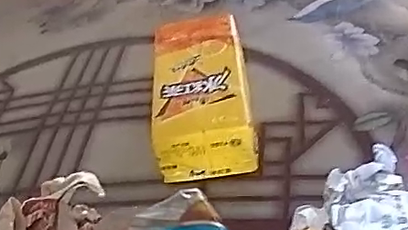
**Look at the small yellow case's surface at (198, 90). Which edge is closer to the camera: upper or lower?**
The lower edge

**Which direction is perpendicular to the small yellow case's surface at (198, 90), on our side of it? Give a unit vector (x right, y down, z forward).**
[-0.17, -0.77, -0.61]

